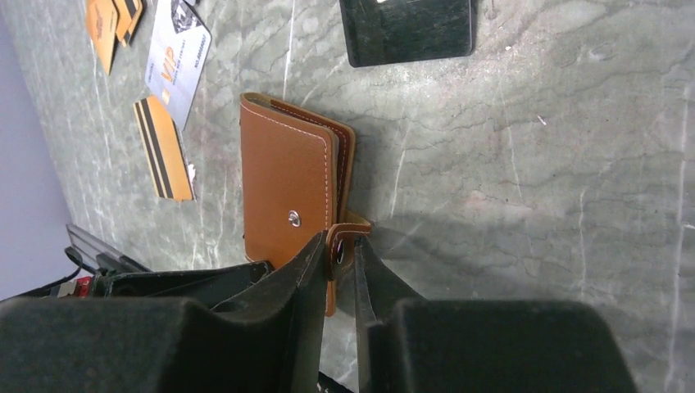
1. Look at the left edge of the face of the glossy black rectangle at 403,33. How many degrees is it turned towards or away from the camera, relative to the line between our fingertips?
39 deg away
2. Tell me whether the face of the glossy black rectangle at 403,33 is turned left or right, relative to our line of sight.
left
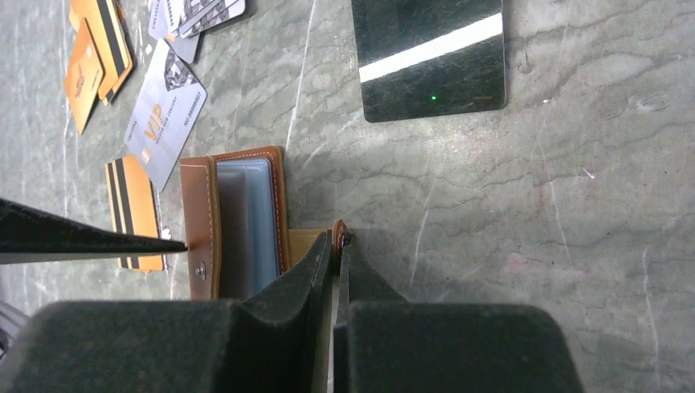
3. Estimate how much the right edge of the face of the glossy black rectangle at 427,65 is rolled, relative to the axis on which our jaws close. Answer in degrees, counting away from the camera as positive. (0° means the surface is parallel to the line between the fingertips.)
-34
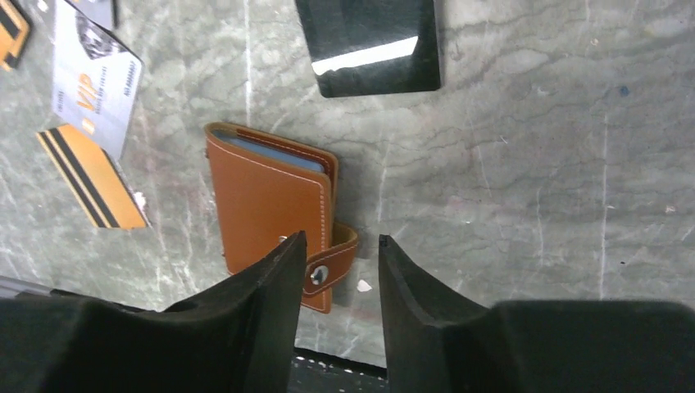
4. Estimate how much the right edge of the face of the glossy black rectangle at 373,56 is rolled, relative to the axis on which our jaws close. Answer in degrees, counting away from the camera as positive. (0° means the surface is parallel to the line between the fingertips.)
-22
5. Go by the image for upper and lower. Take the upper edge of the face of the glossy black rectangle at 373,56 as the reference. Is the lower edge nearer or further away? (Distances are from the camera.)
further away
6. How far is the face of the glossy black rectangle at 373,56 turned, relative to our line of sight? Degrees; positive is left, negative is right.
21
